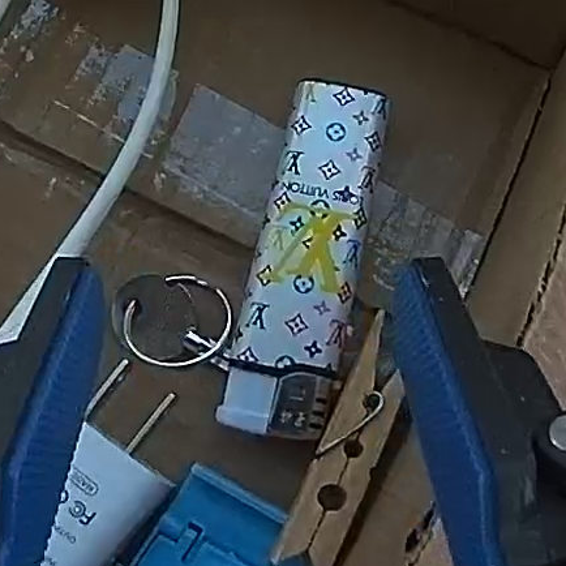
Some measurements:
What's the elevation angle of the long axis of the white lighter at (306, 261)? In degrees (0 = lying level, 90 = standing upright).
3 degrees
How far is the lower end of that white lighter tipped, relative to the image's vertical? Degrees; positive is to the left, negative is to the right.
12
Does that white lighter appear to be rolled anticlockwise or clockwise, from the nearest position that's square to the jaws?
clockwise
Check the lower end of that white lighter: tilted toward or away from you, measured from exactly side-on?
toward
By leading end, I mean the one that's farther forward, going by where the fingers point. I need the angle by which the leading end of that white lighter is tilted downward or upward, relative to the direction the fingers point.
up by 53 degrees
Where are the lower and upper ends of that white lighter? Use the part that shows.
(267, 436) and (342, 83)
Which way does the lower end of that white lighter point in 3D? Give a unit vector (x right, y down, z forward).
(-0.21, 0.97, -0.14)
